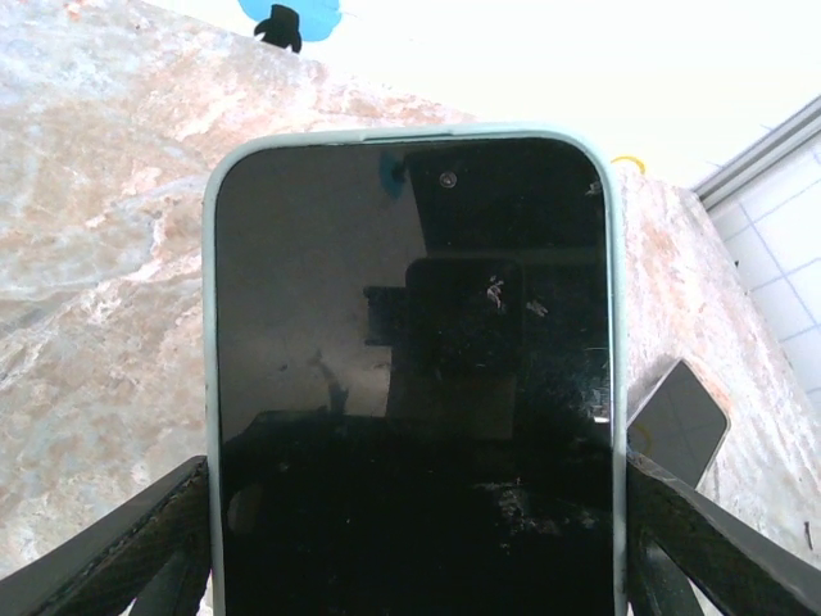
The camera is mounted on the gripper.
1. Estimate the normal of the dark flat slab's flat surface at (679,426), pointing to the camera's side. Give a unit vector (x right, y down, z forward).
(0.49, -0.48, -0.73)
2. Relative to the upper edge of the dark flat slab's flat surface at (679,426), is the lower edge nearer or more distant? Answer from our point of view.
Nearer
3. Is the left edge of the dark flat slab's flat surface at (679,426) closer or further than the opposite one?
Closer
